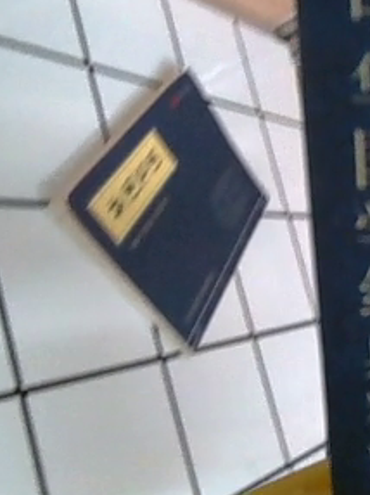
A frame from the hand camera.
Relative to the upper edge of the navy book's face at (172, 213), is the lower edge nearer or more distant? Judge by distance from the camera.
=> Nearer
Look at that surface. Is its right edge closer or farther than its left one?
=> Farther
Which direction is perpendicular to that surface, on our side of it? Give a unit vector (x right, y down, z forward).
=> (0.75, -0.26, -0.60)
